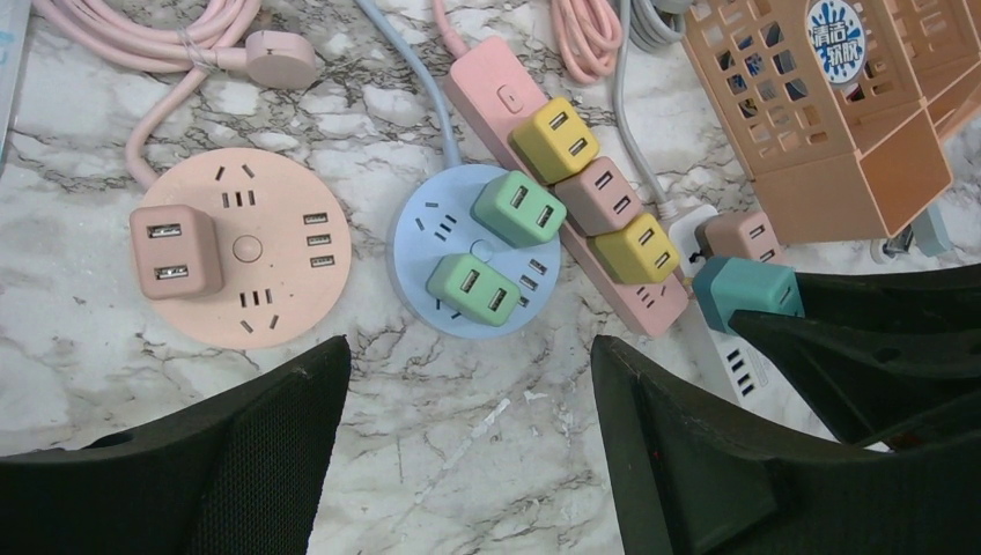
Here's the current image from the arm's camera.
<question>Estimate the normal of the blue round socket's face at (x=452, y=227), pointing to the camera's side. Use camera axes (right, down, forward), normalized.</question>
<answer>[0.33, 0.00, -0.95]</answer>
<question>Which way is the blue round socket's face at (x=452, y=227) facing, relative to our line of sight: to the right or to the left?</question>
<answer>To the right.</answer>
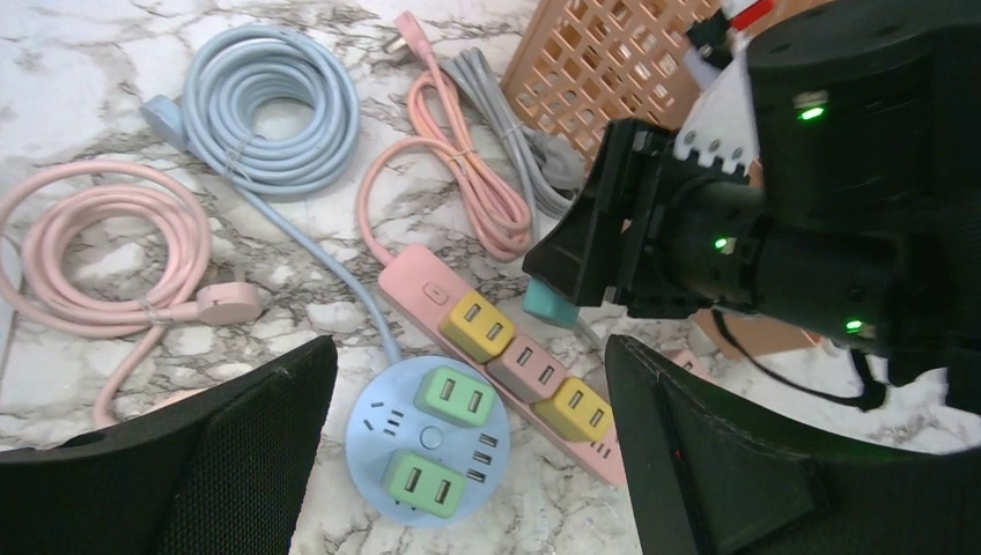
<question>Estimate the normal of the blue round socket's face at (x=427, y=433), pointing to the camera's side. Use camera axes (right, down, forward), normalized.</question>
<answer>[0.28, -0.27, -0.92]</answer>
